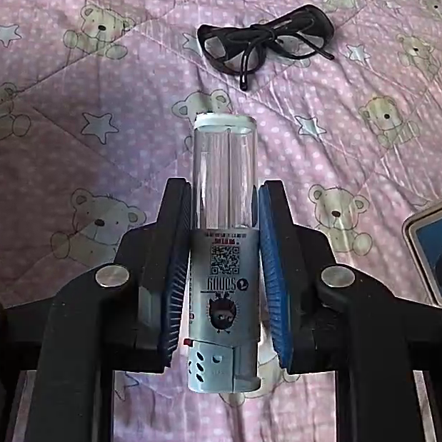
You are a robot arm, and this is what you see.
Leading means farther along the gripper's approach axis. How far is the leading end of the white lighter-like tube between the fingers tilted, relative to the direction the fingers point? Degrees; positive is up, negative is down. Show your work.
Ends: upper [223, 113]; lower [223, 393]
Axis, lower to upper (right, down, forward): (0.00, -0.98, 0.19)
Fingers: (-0.01, -0.56, 0.83)
Result: 45
